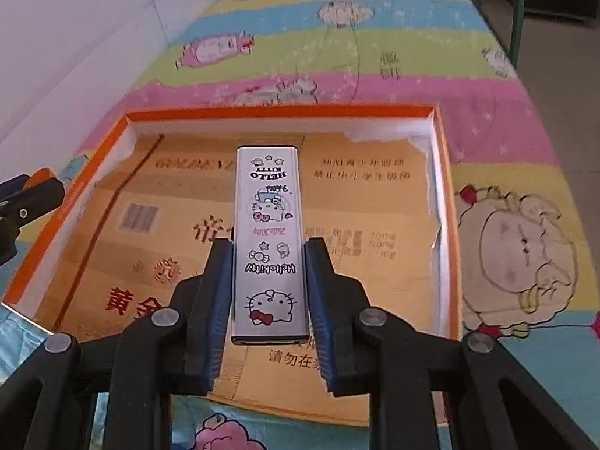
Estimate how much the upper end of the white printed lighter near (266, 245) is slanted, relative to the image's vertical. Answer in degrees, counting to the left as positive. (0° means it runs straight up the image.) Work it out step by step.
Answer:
Ends: upper (263, 145); lower (270, 344)
Result: 2
